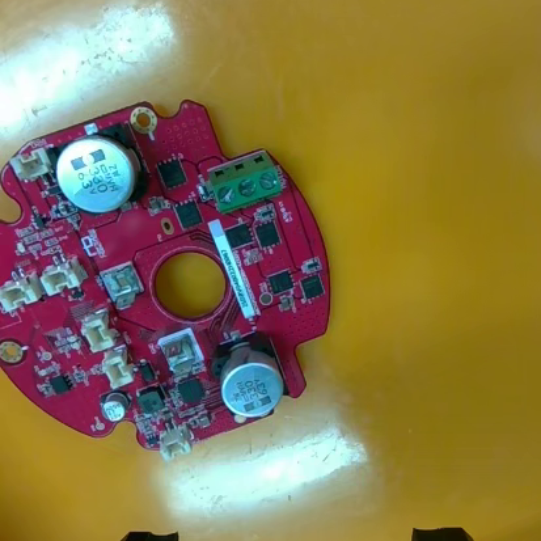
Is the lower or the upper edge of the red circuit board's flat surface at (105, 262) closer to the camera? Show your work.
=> Normal (right, down, forward): (0.10, 0.25, -0.96)
Result: upper
